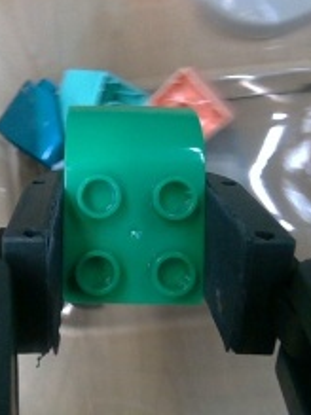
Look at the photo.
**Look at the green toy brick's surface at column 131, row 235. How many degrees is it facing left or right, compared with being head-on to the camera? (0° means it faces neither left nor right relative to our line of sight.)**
5 degrees right

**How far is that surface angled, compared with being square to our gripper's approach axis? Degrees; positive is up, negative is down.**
16

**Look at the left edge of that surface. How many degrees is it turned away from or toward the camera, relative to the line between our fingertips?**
2 degrees away

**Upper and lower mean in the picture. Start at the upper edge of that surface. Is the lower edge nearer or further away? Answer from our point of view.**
further away

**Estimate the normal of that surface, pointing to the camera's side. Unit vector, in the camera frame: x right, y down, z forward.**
[0.14, 0.08, -0.99]

